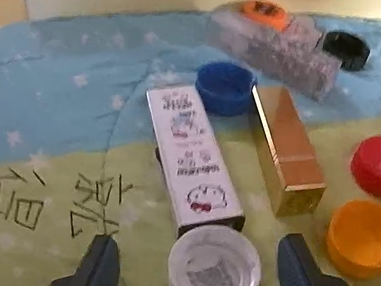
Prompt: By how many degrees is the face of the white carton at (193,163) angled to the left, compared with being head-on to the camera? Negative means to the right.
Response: -4

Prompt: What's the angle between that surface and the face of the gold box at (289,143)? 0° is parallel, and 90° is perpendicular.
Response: 3°.

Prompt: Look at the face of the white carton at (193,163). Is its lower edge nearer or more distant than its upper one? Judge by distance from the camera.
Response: Nearer.

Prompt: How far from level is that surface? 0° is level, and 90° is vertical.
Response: 2°.

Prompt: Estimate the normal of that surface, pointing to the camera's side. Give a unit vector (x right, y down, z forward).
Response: x=0.05, y=-0.69, z=-0.73

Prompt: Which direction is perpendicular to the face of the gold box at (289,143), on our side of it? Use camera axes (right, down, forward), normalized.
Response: x=0.00, y=-0.67, z=-0.74

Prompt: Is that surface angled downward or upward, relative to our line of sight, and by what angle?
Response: Up by 43°.

